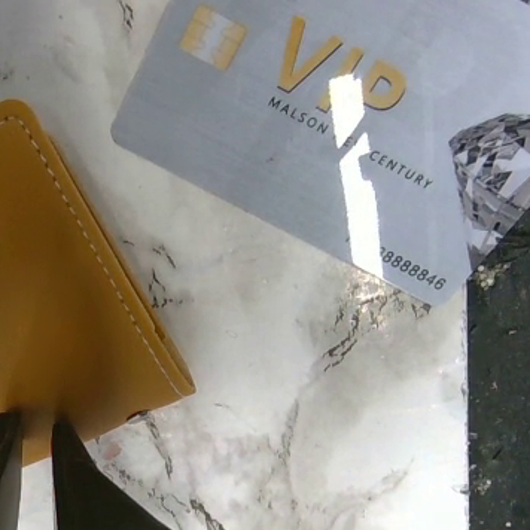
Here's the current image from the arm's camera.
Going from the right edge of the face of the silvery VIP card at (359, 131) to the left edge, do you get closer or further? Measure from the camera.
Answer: Closer
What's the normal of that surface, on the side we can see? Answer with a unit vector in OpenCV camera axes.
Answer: (0.14, 0.30, -0.94)
